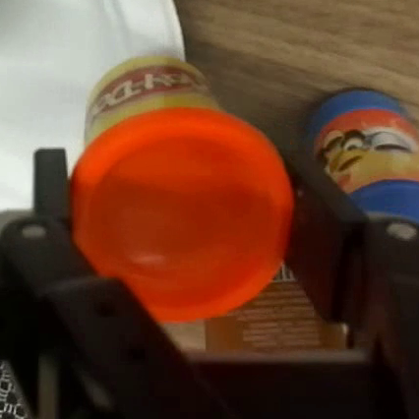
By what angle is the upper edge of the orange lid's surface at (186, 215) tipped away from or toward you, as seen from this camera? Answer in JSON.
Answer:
{"direction": "toward", "degrees": 27}
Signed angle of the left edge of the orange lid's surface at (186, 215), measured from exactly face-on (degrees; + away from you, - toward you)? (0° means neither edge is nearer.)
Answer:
-4
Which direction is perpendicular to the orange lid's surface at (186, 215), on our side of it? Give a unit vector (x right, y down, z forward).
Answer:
(0.09, 0.44, -0.89)
